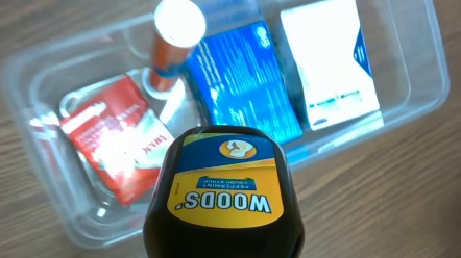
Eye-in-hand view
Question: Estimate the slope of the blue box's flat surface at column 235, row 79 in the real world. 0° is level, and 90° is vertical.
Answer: 5 deg

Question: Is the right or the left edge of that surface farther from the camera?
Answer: The right edge

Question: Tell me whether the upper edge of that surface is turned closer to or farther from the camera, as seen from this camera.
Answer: Farther from the camera

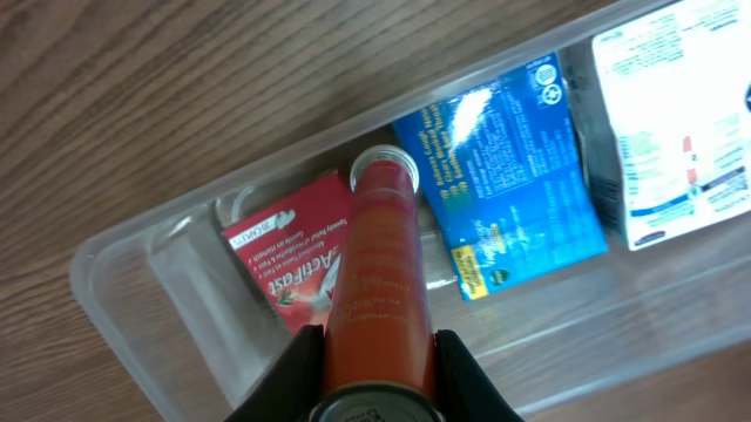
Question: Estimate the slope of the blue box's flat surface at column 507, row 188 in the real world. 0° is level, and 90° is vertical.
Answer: 3 deg

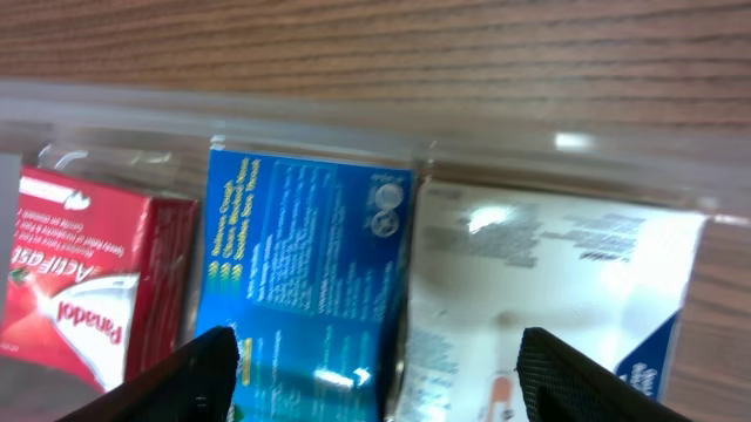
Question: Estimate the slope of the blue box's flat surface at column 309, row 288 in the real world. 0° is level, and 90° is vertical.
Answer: 4 deg

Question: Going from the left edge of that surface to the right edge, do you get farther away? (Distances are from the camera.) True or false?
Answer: False

